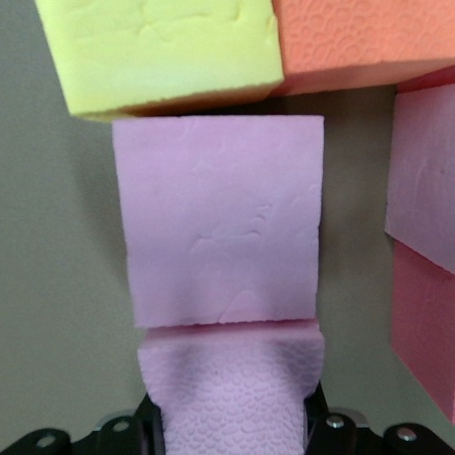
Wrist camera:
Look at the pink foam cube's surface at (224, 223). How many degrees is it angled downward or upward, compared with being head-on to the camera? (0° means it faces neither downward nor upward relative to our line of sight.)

14° downward.

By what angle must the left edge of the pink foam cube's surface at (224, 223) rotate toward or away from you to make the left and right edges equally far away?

Turn it 1° away from me.

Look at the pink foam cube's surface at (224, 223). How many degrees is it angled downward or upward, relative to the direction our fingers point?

10° downward.

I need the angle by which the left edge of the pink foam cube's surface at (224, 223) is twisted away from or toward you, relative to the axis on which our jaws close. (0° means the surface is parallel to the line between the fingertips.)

6° toward me.

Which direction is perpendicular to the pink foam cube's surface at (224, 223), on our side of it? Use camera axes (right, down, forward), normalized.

x=0.03, y=0.25, z=-0.97

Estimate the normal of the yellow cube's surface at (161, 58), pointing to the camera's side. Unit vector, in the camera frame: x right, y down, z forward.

x=0.02, y=0.24, z=-0.97

